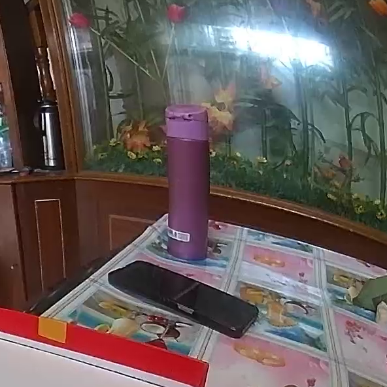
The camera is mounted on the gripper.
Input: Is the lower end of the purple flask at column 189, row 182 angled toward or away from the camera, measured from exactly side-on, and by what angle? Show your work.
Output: Ends: lower column 185, row 260; upper column 187, row 104
Axis, upper to lower (right, down, forward): x=-0.09, y=0.98, z=0.15
Result: 8 deg away from the camera
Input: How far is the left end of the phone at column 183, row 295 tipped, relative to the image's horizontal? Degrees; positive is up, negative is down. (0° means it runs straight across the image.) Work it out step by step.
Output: Ends: left column 111, row 267; right column 253, row 328
Result: 23
